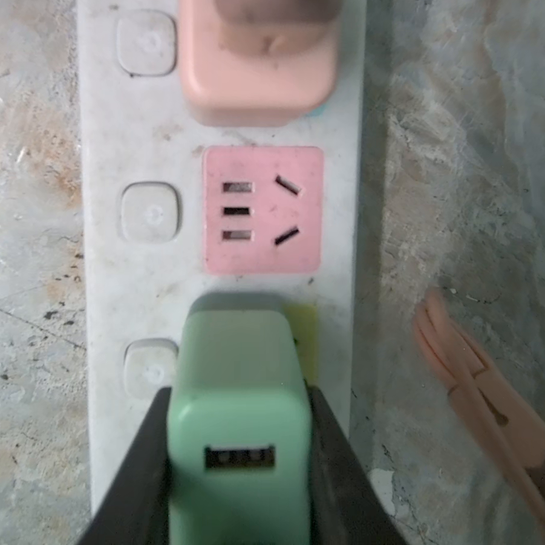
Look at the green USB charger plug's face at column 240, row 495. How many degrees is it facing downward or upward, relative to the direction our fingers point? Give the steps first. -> Normal (right, down, forward): x=0.10, y=0.27, z=-0.96
Fingers: x=-0.08, y=-0.63, z=0.77
Result: 23 degrees upward.
